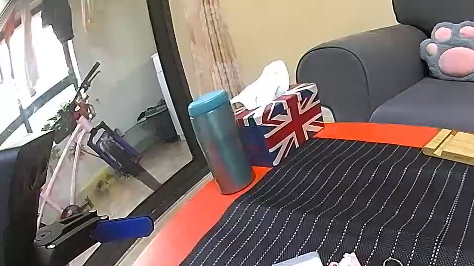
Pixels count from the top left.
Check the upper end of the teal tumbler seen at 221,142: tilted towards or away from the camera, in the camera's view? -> towards the camera
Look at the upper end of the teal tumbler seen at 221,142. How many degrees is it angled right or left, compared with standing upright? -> right by 2°
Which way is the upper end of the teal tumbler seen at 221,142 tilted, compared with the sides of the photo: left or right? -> left
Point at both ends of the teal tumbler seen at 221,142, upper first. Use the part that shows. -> 206,93 and 238,190
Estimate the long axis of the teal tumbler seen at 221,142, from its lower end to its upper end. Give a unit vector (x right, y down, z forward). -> [-0.31, -0.90, -0.30]
